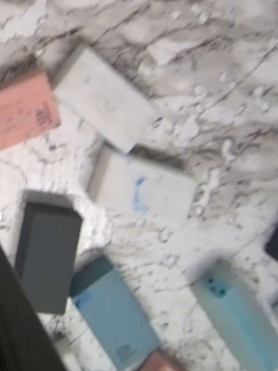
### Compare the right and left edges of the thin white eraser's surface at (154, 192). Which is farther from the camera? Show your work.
Normal (right, down, forward): (0.51, 0.51, -0.69)
Result: Right

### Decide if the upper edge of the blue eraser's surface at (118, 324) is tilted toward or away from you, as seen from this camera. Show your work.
Normal (right, down, forward): (0.50, 0.44, -0.74)
Result: Toward

